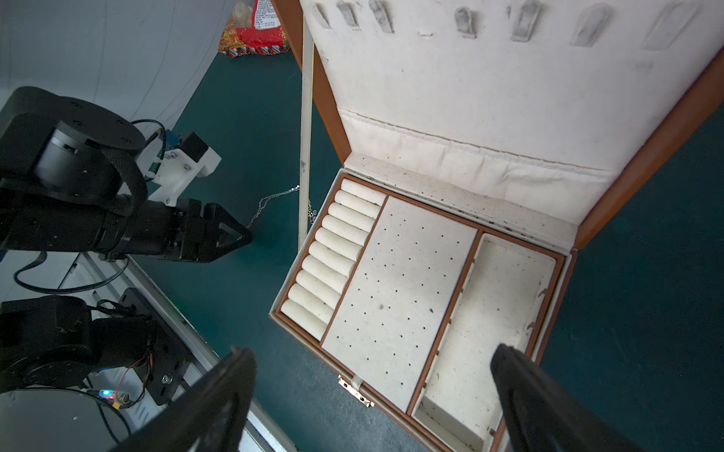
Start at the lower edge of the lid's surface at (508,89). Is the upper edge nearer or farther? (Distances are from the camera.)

Nearer.

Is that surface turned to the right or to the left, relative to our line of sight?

Left.

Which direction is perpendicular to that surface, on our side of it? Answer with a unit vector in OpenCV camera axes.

[-0.51, 0.78, -0.36]

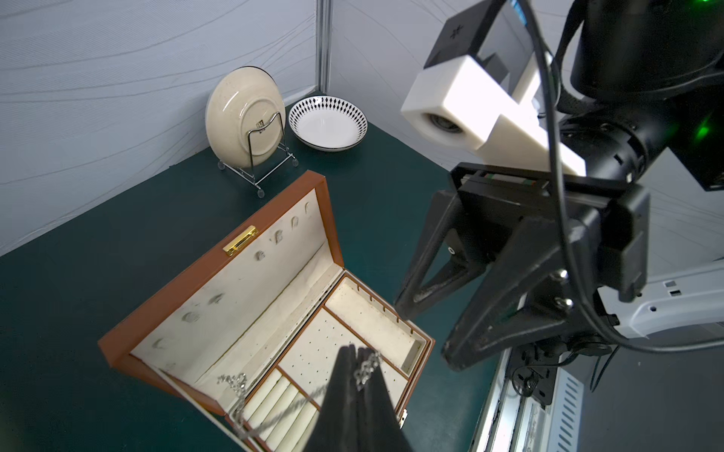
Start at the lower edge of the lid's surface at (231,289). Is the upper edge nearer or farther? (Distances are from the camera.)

Nearer.

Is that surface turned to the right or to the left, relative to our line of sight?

Right.

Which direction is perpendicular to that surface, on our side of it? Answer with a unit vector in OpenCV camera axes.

[0.83, 0.40, -0.39]

